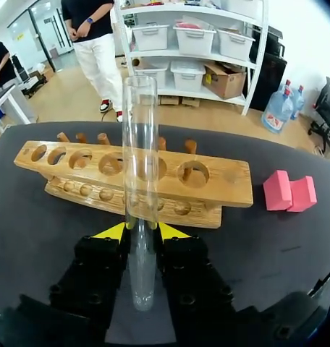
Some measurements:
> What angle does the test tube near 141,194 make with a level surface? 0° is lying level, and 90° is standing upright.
32°
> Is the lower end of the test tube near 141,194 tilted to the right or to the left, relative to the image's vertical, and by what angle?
1° right
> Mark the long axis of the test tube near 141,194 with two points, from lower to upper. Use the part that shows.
145,310 and 139,76
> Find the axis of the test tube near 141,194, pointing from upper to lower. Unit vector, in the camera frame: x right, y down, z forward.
x=0.01, y=1.00, z=0.06
